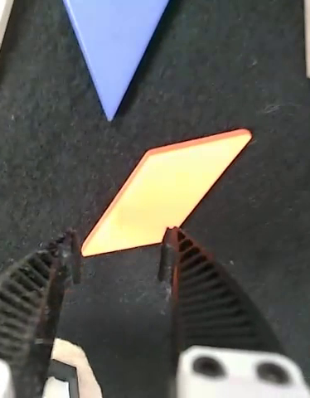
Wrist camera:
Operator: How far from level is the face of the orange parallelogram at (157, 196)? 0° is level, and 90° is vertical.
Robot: 4 degrees
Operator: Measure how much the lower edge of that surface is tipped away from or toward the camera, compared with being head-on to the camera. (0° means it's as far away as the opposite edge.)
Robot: away by 28 degrees
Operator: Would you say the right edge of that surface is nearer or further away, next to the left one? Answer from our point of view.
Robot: further away
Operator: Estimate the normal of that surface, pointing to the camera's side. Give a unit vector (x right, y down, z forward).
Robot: x=0.17, y=0.46, z=-0.87
